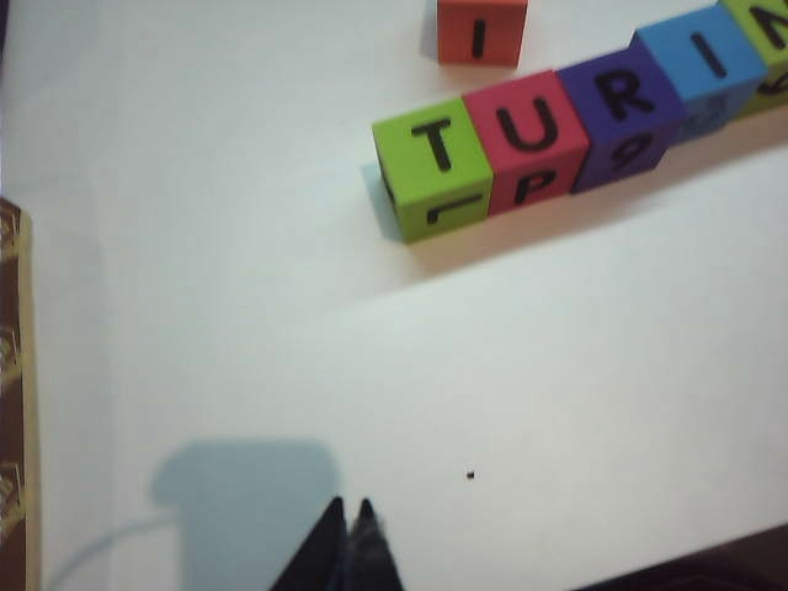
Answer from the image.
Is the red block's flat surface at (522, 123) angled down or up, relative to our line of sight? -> Up.
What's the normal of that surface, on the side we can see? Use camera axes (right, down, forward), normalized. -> (-0.09, -0.33, -0.94)
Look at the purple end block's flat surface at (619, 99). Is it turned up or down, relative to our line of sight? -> Up.
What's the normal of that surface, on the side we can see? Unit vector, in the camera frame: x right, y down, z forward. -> (-0.08, -0.33, -0.94)
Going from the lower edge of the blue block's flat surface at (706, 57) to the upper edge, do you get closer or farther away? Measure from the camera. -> Farther away.
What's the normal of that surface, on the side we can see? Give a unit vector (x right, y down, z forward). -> (-0.09, -0.33, -0.94)
